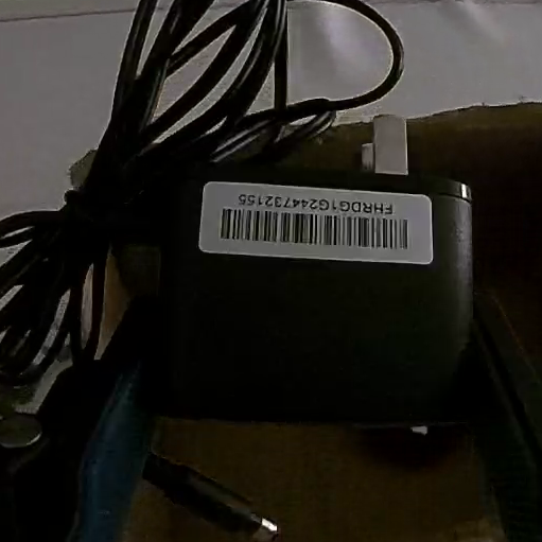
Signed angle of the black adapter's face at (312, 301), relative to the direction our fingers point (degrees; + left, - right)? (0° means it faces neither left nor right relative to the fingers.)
-6
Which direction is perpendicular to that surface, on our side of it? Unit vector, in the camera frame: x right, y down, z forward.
(0.04, -0.01, -1.00)
